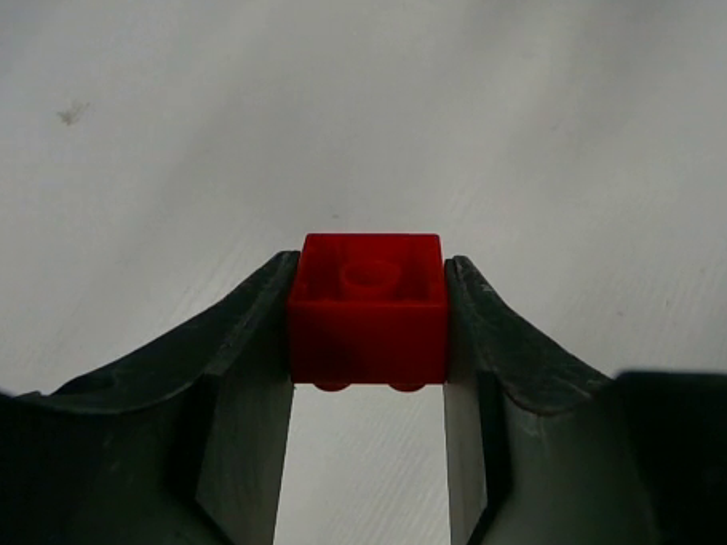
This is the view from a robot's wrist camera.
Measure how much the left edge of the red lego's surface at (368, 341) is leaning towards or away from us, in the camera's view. away from us by 4°
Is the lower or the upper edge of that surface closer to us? the upper edge
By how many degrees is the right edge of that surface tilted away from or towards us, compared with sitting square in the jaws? towards us by 1°
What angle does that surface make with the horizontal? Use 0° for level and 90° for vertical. 38°
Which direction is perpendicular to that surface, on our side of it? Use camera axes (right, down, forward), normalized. (-0.07, 0.48, -0.87)
